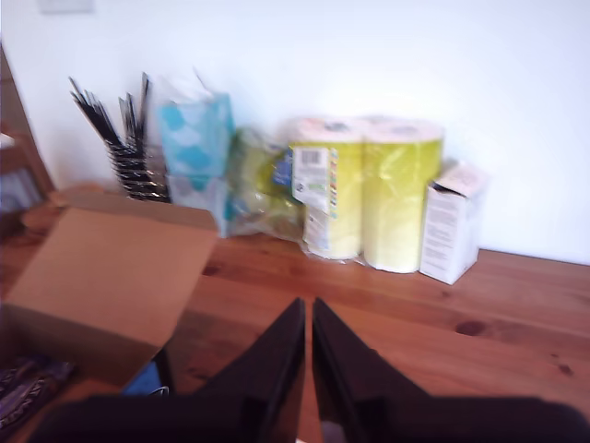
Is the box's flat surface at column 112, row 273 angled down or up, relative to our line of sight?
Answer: Up
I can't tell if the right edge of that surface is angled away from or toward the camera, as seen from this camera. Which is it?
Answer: Toward the camera
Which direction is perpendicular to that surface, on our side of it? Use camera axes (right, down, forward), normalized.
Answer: (-0.23, -0.60, -0.77)
